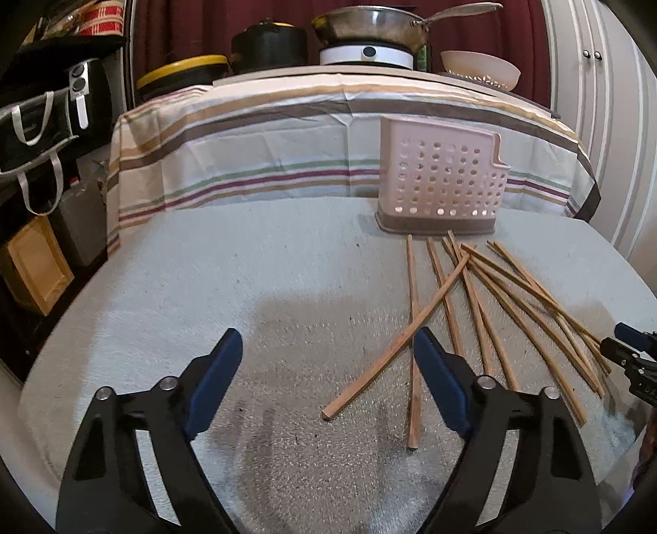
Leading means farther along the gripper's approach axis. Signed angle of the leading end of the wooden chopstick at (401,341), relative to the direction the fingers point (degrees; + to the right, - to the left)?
48
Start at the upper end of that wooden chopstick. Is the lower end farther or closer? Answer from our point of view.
closer
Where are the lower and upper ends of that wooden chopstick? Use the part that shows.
(323,418) and (469,254)
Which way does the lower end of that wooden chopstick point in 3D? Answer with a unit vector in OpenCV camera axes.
x=-0.71, y=0.46, z=-0.54
